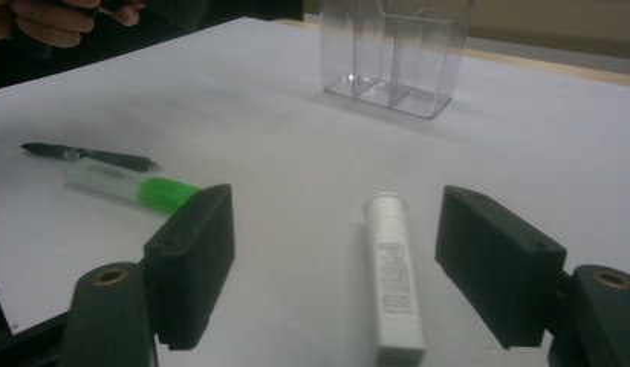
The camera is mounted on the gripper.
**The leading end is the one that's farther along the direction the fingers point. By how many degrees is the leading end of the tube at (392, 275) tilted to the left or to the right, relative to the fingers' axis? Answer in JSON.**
{"direction": "right", "degrees": 5}

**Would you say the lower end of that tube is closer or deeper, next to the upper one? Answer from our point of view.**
Closer

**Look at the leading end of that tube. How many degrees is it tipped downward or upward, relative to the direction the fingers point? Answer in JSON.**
{"direction": "up", "degrees": 25}

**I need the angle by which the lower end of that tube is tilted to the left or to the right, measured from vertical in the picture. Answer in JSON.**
{"direction": "right", "degrees": 7}

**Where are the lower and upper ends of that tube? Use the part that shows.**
(404, 366) and (381, 195)

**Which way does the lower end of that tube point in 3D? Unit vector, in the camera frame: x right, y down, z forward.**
(-0.06, 0.66, -0.75)

